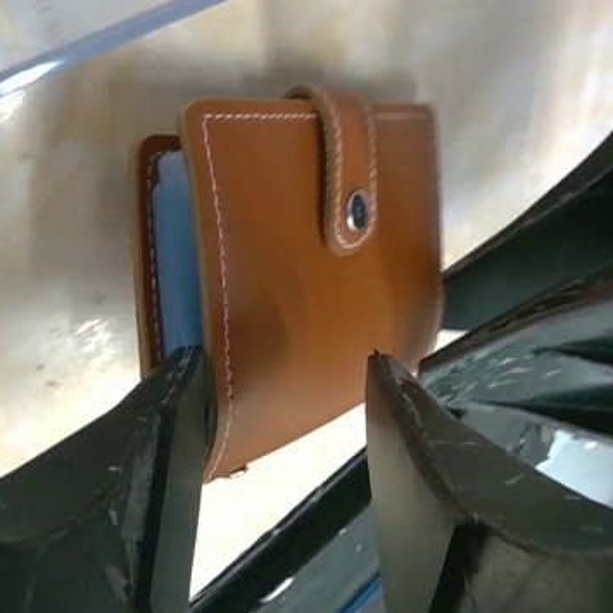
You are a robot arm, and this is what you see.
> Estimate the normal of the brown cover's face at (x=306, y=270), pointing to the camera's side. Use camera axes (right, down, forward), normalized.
(0.79, 0.05, -0.61)
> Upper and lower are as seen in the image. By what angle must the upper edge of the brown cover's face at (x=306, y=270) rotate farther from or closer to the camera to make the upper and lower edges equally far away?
turn it farther from the camera by 2 degrees
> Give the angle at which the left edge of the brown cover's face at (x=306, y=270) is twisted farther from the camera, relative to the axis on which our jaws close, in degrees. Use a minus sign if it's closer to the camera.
-51
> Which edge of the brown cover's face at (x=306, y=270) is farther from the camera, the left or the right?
right
